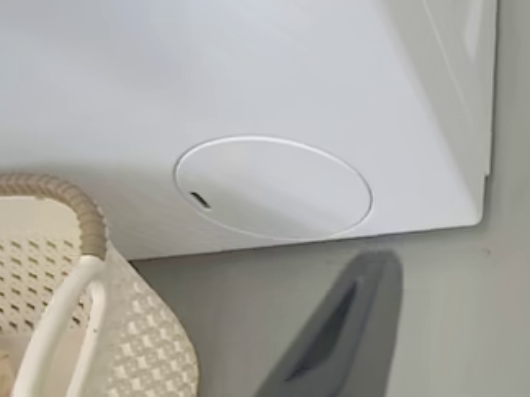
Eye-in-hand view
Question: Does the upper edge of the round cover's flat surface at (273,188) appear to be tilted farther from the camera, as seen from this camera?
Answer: No.

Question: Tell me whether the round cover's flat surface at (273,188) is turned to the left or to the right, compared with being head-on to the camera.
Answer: Left.

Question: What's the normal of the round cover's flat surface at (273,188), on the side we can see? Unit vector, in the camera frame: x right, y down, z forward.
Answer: x=-0.17, y=0.84, z=-0.51

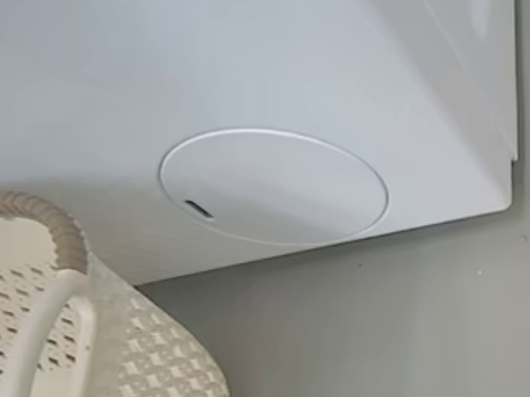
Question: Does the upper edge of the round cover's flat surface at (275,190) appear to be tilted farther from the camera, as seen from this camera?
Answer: No.

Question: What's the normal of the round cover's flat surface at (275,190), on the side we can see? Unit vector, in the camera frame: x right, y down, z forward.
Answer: x=-0.14, y=0.82, z=-0.55

